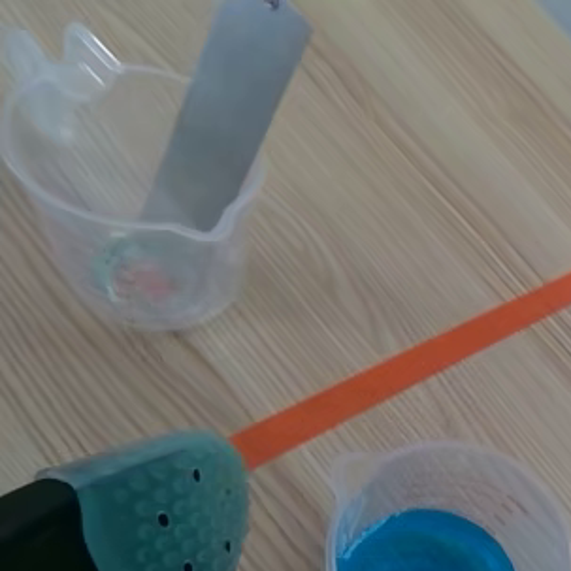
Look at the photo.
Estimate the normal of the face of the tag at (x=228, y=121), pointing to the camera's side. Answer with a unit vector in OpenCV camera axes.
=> x=-0.70, y=0.16, z=-0.69
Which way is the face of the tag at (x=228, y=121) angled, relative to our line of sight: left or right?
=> Left.
